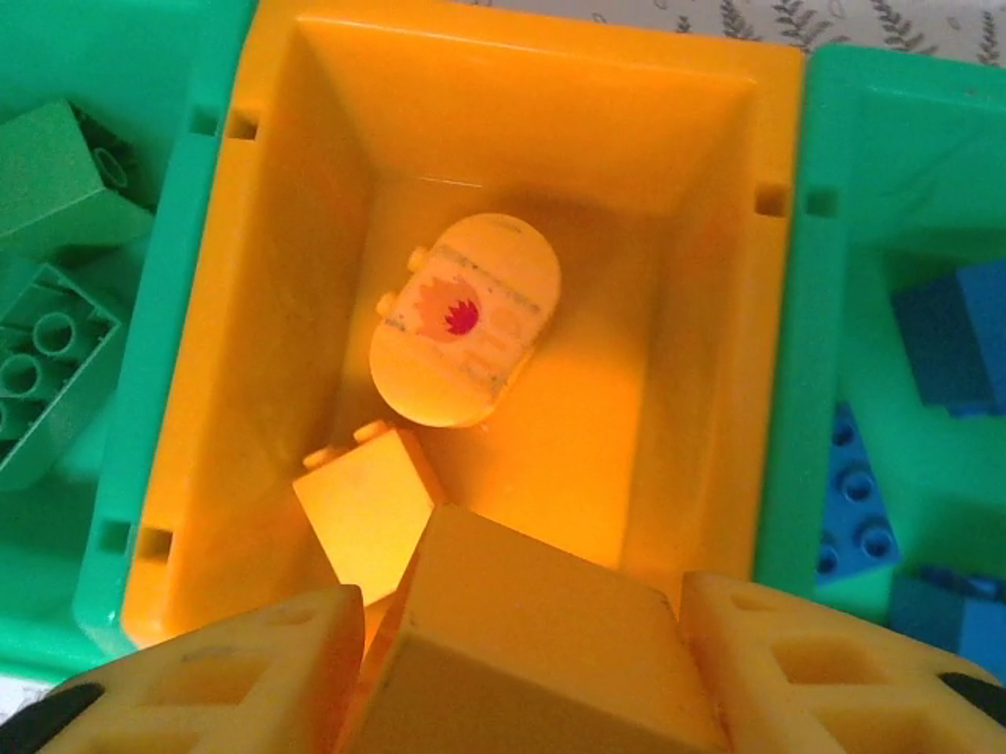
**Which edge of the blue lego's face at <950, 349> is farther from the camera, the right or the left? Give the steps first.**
Normal (right, down, forward): [-0.97, 0.24, -0.01]
Result: The left edge

